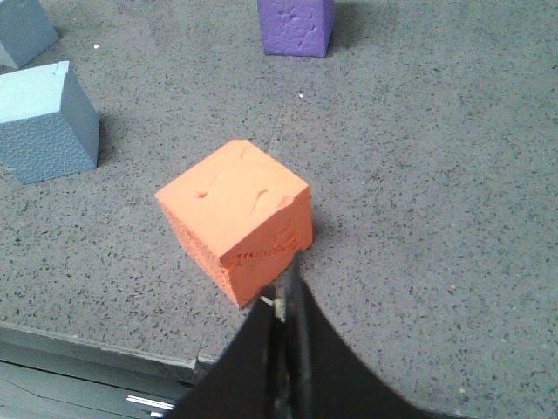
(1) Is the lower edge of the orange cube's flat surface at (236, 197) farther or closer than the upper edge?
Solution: closer
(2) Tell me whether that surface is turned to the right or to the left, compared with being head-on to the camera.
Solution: left
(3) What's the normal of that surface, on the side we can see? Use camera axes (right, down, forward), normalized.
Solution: x=-0.09, y=-0.61, z=-0.79
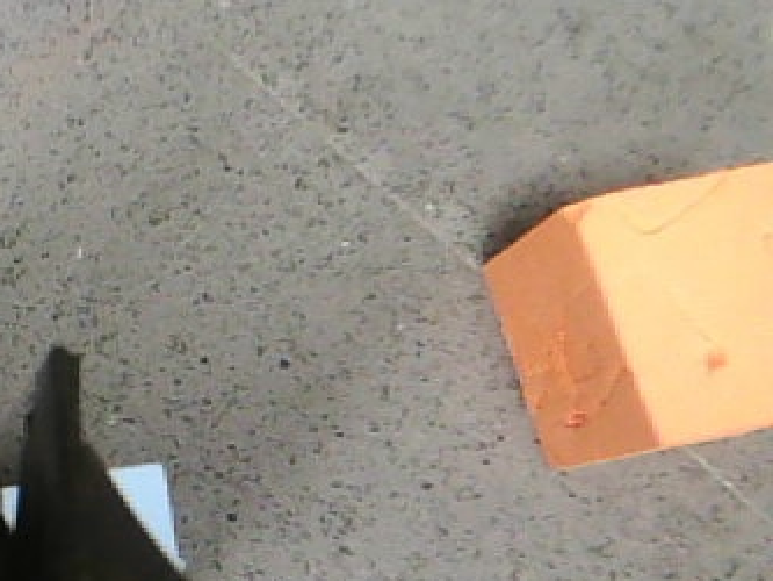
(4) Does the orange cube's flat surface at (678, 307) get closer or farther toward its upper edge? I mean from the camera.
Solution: farther
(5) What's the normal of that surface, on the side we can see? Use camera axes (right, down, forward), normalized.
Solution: x=0.27, y=-0.26, z=-0.93
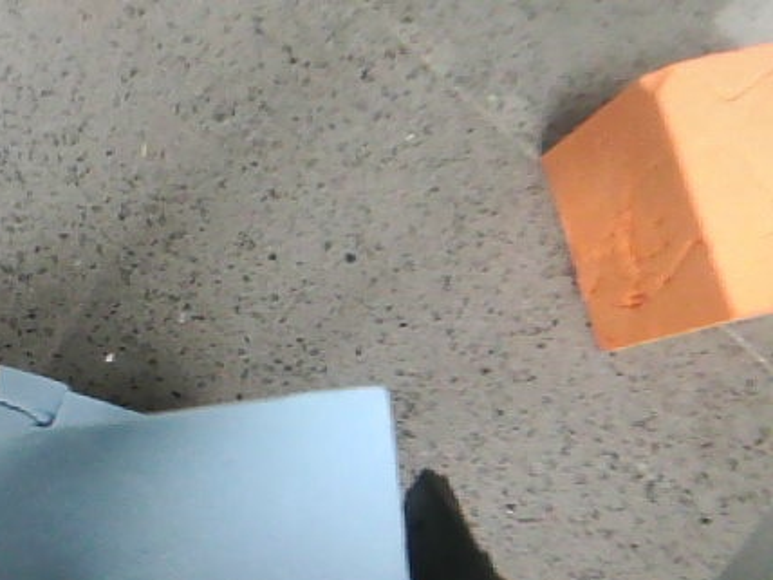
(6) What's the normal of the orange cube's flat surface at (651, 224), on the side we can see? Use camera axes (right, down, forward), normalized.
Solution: x=-0.92, y=0.24, z=-0.30
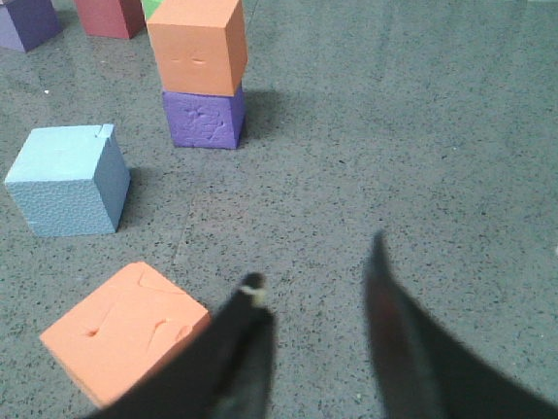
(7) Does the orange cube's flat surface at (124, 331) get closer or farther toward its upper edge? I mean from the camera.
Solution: farther
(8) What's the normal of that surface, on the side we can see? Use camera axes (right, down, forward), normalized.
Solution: x=-0.03, y=-0.68, z=-0.73
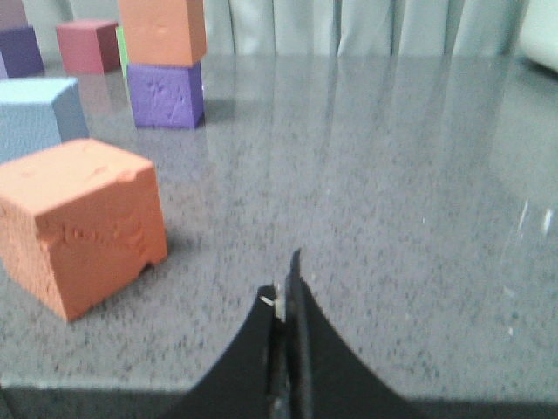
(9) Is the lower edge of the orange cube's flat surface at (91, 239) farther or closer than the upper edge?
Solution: farther
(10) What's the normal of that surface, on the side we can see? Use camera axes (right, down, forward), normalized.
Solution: x=0.81, y=0.30, z=-0.50
